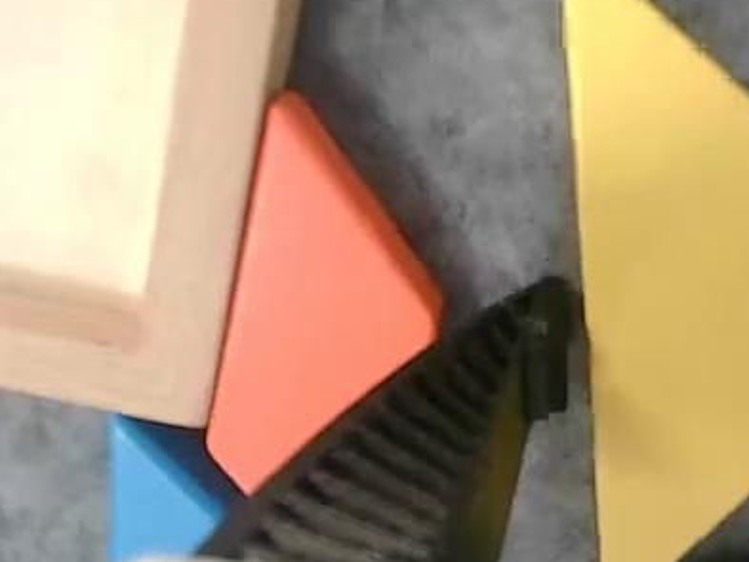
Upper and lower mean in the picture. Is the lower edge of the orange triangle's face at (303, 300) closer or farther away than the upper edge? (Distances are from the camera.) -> Farther away
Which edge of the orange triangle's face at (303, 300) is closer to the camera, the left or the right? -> Right
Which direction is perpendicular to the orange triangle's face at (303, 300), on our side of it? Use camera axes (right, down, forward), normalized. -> x=-0.24, y=0.41, z=-0.88
